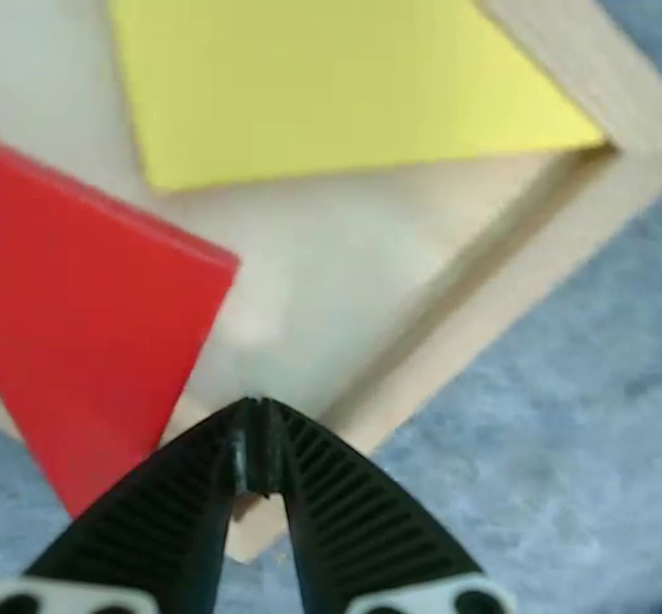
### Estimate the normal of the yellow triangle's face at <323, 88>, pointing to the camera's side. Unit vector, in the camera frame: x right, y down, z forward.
(0.02, 0.45, -0.89)

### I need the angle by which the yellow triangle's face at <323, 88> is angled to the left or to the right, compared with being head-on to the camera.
1 degree right

